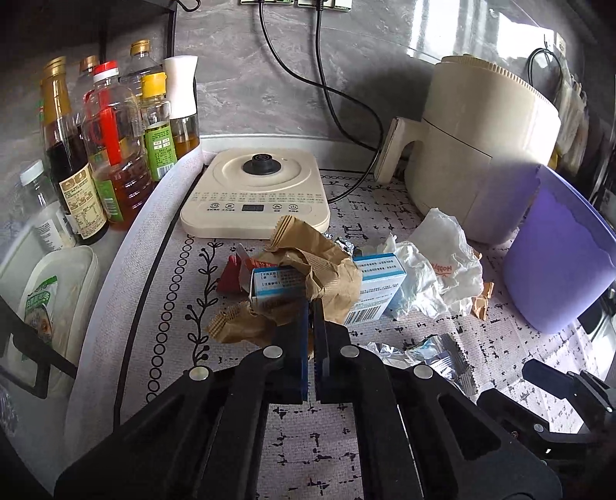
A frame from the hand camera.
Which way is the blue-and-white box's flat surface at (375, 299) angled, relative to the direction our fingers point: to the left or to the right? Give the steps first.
Normal (right, down, forward): (0.22, 0.67, -0.72)
Fingers: (-0.01, -0.28, 0.96)
Result: To the right

